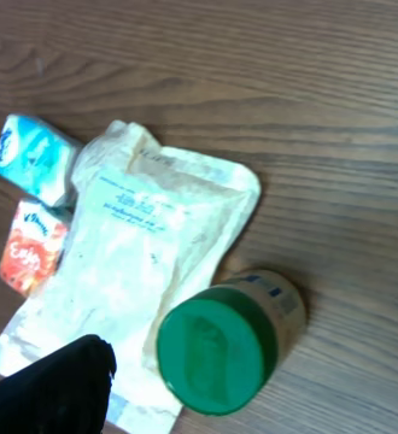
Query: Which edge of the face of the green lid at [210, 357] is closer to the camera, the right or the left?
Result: right
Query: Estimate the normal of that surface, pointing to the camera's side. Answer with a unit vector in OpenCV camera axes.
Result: x=-0.52, y=0.05, z=-0.85
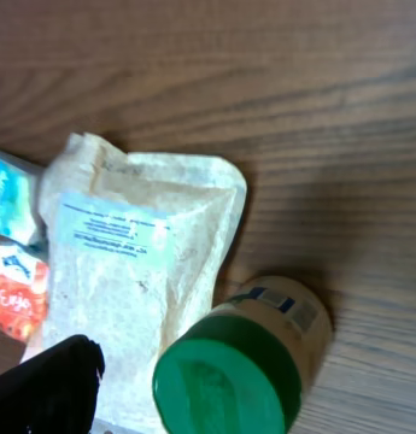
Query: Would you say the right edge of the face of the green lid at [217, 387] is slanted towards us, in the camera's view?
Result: yep
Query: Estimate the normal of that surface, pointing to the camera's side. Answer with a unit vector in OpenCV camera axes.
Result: x=-0.52, y=0.18, z=-0.83
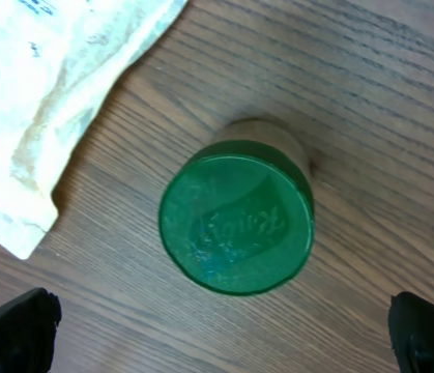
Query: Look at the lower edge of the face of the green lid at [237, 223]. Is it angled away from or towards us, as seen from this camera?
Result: away
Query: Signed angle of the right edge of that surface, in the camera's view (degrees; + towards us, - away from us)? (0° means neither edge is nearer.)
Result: 9
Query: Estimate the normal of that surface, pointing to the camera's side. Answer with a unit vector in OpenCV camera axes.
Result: x=-0.20, y=0.31, z=-0.93
